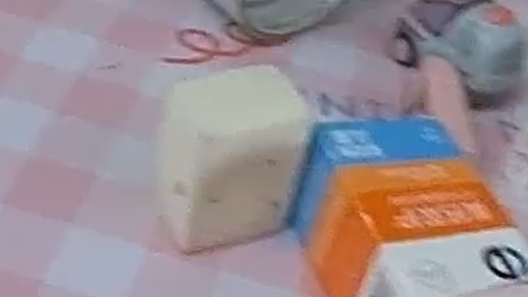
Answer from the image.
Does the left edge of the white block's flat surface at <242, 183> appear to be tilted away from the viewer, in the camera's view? No
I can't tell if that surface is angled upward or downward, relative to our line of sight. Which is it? Down
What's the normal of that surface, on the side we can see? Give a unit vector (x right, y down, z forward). [0.44, 0.61, -0.66]
